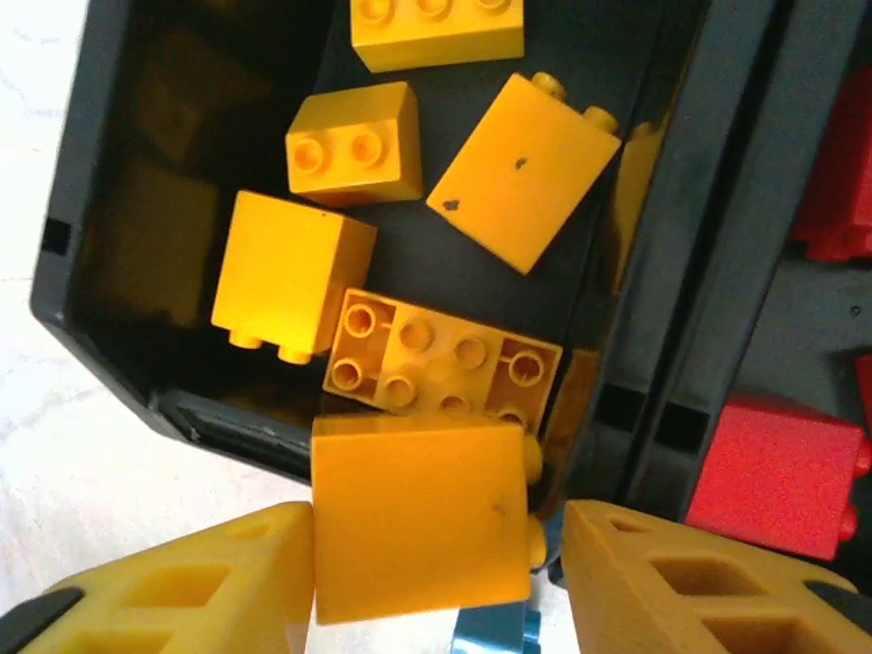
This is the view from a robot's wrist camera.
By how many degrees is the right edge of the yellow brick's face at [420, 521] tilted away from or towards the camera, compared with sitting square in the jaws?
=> 5 degrees away
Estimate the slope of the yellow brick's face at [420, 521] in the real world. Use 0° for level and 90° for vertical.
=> 18 degrees
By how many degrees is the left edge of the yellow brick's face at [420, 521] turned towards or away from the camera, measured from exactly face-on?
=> 4 degrees towards
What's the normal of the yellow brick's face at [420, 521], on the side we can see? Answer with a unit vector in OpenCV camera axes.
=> (0.09, -0.04, -1.00)
